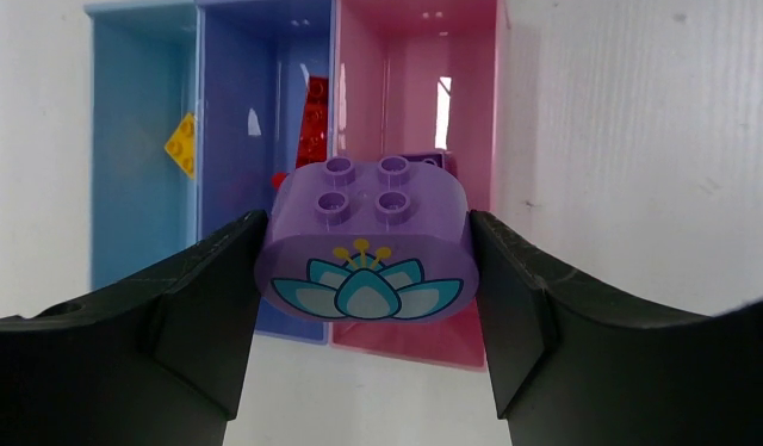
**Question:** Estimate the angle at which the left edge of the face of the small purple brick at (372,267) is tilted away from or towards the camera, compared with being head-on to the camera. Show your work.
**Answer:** Normal (right, down, forward): (-0.03, 0.67, -0.74)
Result: Away from the camera by 3°.

